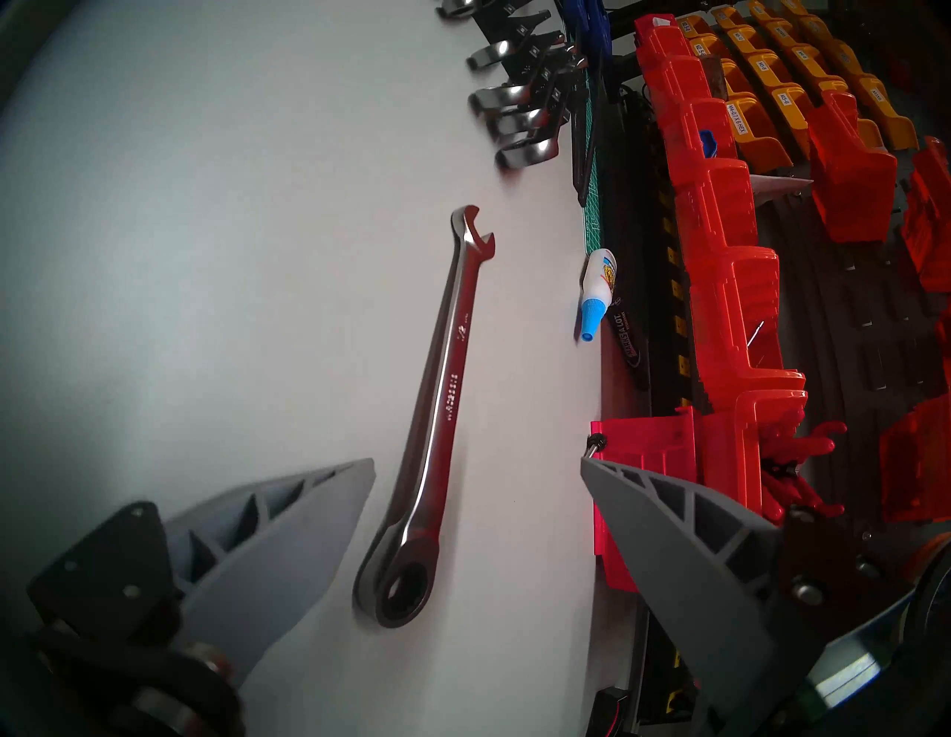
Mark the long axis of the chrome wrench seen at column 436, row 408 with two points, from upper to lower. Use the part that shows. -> column 478, row 206 and column 392, row 628
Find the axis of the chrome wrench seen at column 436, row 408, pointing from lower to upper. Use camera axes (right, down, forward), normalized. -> x=0.15, y=-0.89, z=0.43
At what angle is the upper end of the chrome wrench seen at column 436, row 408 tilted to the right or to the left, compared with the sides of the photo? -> 12 degrees to the right
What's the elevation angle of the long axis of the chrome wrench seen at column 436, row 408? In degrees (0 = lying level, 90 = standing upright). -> 3 degrees
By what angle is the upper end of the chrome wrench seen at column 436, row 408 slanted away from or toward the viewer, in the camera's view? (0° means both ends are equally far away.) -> 26 degrees away from the viewer
